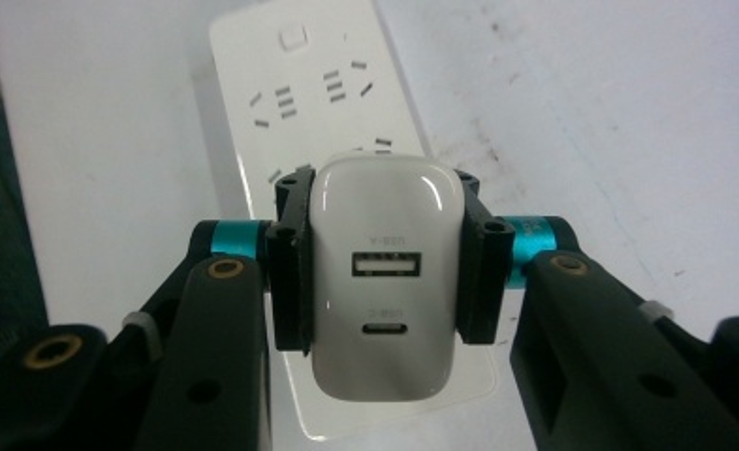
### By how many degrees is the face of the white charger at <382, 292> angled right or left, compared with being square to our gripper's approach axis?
Left by 3°.

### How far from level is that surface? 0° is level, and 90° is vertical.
22°.

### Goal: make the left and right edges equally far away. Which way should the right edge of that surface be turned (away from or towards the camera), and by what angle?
Turn it towards the camera by 3°.

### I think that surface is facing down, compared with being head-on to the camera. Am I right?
Yes.

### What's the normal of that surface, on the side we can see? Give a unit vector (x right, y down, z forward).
[0.03, 0.19, -0.98]

